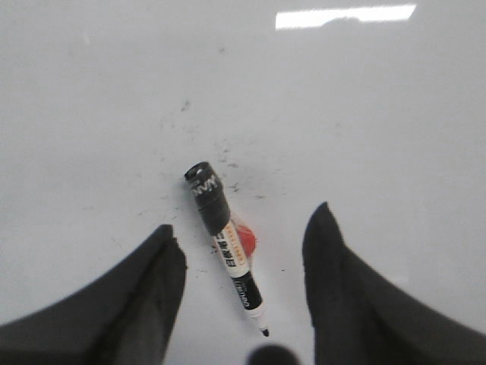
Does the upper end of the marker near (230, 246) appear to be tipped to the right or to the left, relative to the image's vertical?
to the left
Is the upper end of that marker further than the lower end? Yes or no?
no
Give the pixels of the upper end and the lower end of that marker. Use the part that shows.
(196, 164) and (267, 336)
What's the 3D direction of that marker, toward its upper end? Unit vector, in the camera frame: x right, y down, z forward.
x=-0.32, y=-0.86, z=-0.39
